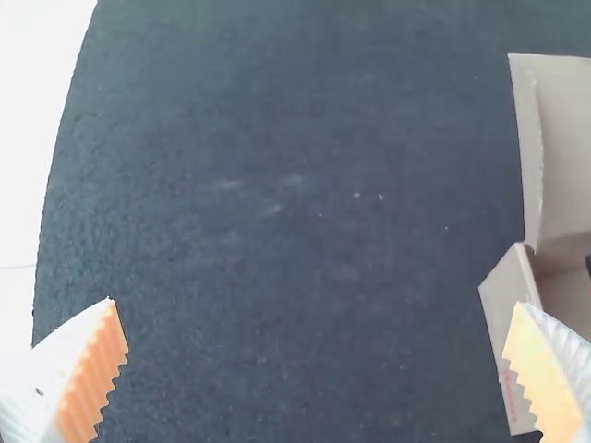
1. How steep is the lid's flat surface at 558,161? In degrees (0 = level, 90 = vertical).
35 degrees
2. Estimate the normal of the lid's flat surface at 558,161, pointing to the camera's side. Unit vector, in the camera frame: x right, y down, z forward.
x=0.05, y=0.13, z=-0.99
